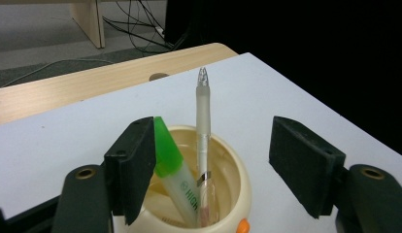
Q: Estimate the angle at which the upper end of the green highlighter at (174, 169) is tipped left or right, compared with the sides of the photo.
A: 20° left.
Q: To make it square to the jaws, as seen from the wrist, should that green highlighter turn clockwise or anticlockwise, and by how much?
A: Turn it 17° clockwise.
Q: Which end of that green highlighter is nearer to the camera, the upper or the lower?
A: The upper end.
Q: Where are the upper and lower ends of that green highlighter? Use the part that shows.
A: (154, 116) and (195, 227)
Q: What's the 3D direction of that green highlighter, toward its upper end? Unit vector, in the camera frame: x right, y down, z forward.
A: x=-0.28, y=-0.92, z=-0.27
